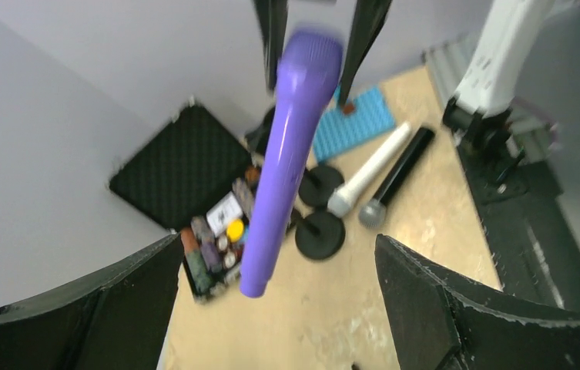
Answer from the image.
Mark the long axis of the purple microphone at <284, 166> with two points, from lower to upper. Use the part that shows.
<249, 297> and <320, 31>

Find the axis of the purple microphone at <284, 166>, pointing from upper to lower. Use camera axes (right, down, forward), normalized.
[-0.25, 0.90, 0.37]

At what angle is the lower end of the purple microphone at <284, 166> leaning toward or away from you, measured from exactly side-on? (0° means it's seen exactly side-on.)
22 deg away

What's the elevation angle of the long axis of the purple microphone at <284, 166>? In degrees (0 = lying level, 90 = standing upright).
33 deg

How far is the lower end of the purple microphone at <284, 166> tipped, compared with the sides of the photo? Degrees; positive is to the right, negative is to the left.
-15

